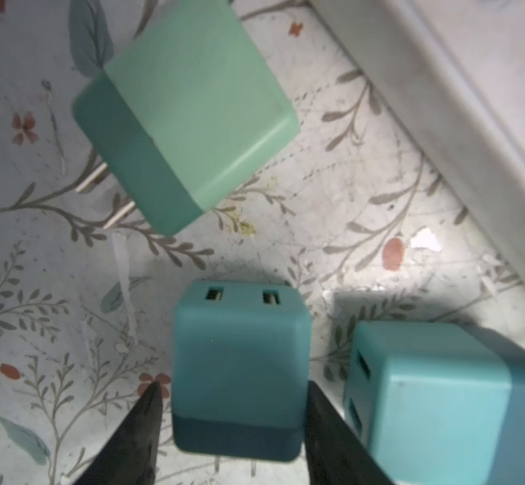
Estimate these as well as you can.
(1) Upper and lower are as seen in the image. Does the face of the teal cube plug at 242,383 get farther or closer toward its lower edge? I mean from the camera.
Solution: Farther
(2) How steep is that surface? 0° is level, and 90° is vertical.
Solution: 3°
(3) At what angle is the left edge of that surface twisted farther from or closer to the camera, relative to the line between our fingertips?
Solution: Farther by 4°
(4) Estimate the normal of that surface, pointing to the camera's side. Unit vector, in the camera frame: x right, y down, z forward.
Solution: x=0.05, y=0.15, z=-0.99
